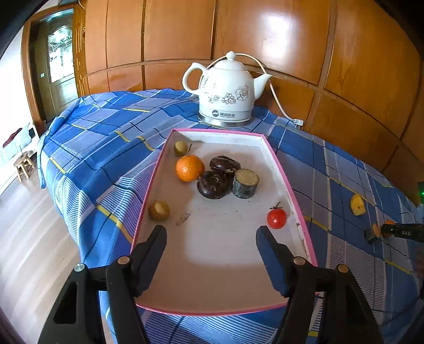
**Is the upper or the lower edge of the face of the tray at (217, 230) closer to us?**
Lower

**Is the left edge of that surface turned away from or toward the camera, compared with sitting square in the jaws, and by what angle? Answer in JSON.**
{"direction": "toward", "degrees": 3}

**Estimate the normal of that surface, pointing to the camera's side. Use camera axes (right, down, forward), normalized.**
(0.07, -0.75, -0.66)

